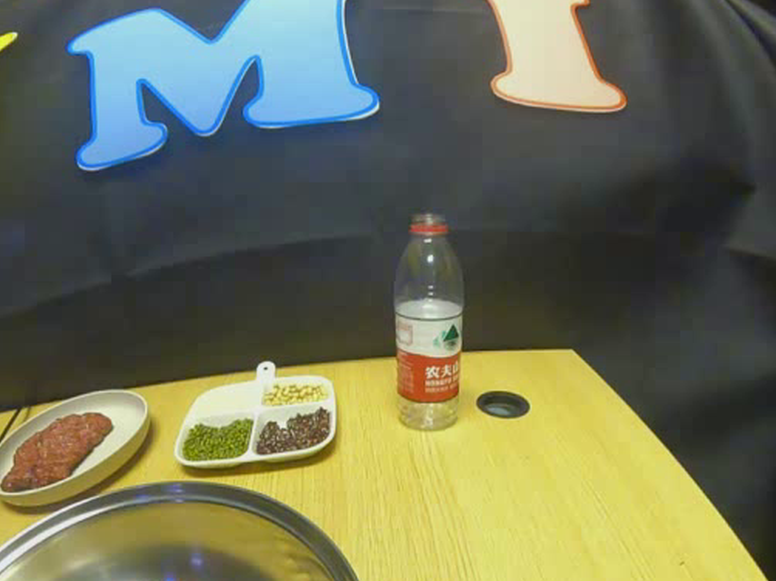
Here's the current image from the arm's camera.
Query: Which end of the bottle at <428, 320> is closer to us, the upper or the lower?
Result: upper
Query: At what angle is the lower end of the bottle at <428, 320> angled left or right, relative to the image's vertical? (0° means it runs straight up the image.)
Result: 0 degrees
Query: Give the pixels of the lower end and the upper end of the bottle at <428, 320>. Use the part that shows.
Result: <427, 429> and <426, 213>
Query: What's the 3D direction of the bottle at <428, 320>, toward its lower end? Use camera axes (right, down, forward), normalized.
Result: [0.02, 1.00, 0.08]
